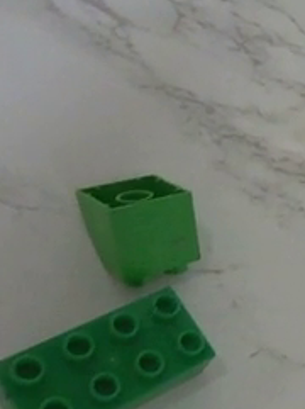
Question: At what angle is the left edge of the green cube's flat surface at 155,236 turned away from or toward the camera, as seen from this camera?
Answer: toward the camera by 26°

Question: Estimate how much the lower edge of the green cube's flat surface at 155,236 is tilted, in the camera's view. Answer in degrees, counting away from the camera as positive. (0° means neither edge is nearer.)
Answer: 18

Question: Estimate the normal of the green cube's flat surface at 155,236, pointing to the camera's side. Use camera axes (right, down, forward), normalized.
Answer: (0.41, 0.24, -0.88)

